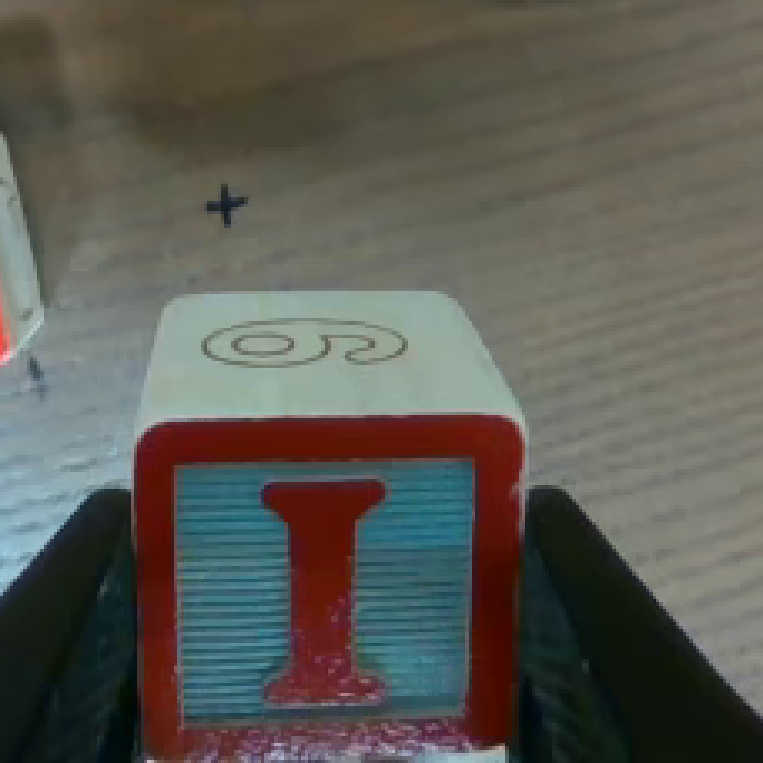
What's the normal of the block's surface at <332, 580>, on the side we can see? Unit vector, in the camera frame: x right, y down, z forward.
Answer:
[0.12, 0.30, -0.95]
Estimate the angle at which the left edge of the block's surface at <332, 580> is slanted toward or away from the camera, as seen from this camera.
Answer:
Toward the camera by 5 deg
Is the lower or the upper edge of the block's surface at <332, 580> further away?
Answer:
The lower edge
